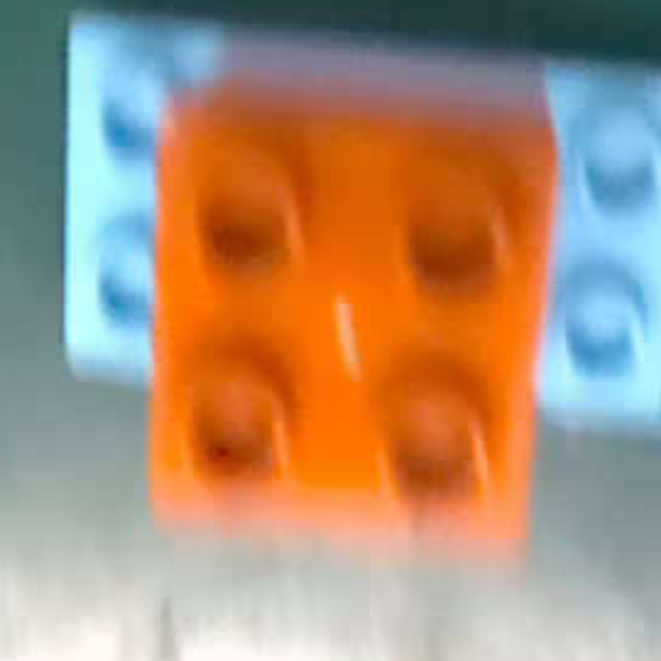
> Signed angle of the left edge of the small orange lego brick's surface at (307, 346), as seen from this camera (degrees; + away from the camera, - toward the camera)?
4
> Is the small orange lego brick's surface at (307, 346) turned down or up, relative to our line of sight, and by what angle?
10 deg down.
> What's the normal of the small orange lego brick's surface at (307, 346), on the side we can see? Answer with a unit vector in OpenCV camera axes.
(-0.06, 0.16, -0.99)
